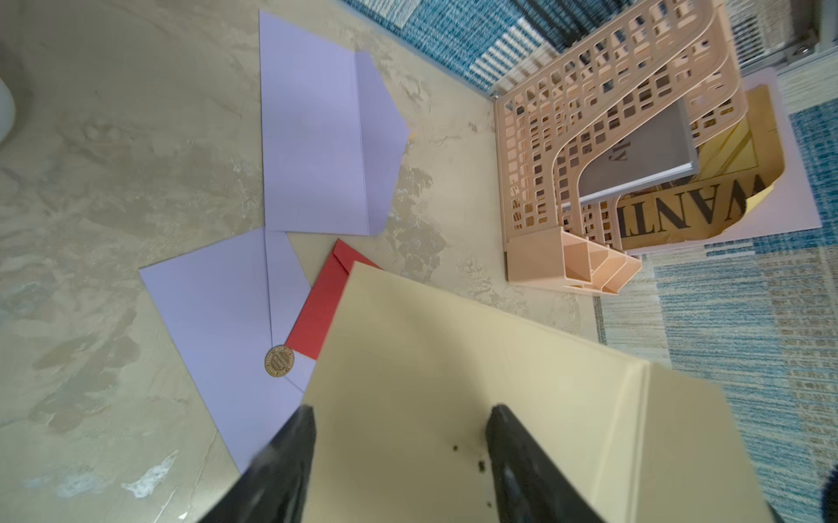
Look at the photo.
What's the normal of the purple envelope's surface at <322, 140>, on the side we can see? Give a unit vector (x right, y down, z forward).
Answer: x=0.62, y=-0.15, z=-0.77
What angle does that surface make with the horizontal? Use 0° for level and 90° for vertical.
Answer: 0°
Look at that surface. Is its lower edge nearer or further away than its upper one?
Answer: nearer
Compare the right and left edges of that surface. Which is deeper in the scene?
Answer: right
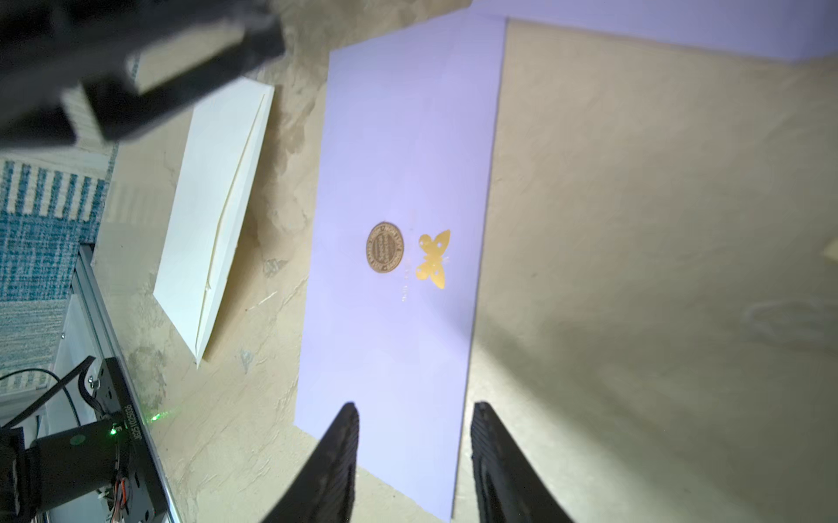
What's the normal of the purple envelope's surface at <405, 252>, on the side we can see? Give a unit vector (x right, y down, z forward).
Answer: x=-0.50, y=-0.03, z=-0.87
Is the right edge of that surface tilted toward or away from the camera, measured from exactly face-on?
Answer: toward
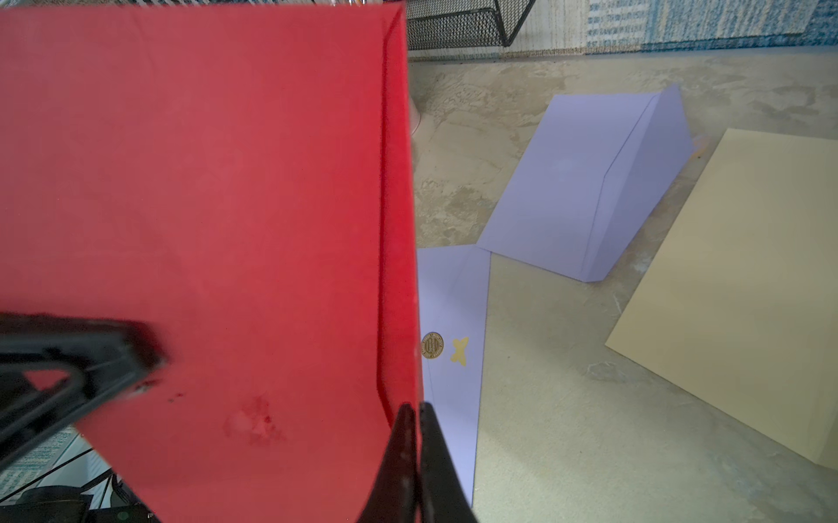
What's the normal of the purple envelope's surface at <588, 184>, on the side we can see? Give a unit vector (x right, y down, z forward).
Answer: x=-0.42, y=-0.48, z=-0.77
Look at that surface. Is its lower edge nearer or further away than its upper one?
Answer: nearer
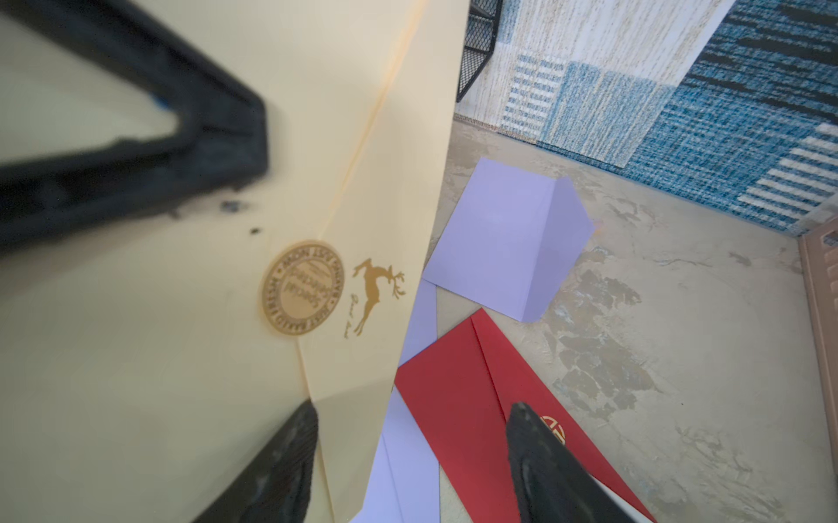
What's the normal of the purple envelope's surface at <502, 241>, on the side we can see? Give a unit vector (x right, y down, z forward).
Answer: x=0.03, y=-0.58, z=-0.81
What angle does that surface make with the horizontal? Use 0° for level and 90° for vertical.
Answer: 1°
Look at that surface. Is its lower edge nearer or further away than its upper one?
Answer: nearer
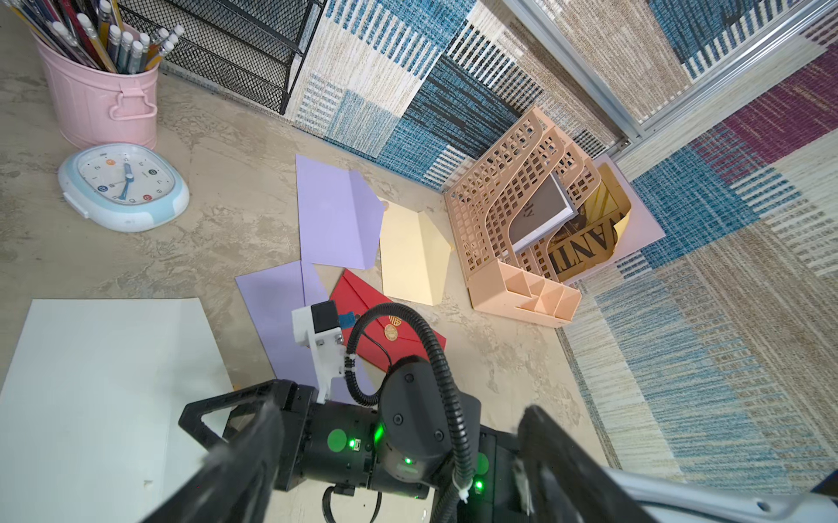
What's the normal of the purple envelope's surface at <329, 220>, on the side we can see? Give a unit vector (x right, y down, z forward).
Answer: x=0.58, y=-0.50, z=-0.64
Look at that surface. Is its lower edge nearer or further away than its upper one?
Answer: nearer
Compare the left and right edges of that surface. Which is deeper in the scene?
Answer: right
